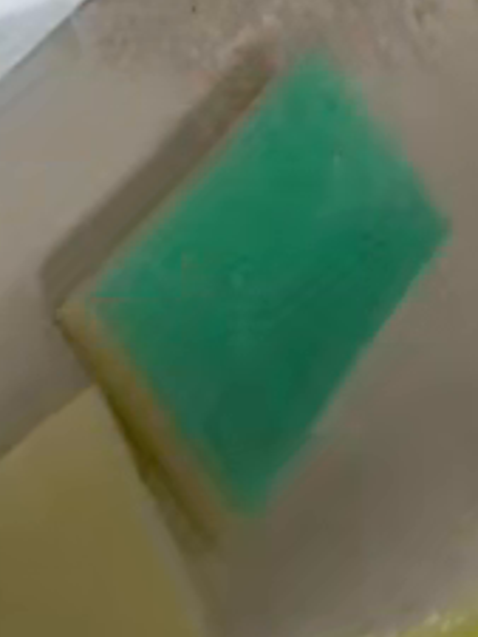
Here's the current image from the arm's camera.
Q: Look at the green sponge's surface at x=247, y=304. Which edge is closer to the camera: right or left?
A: The left edge
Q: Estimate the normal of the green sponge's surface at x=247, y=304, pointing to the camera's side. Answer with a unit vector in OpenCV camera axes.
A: [0.56, -0.36, -0.75]
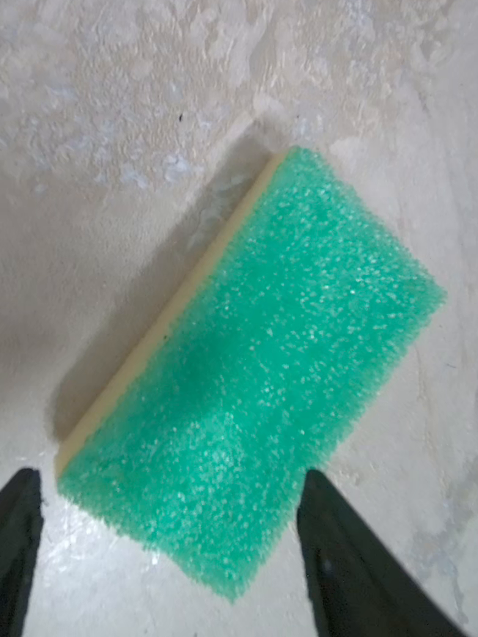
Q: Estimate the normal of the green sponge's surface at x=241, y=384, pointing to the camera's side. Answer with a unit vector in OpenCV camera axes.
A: [0.37, 0.18, -0.91]
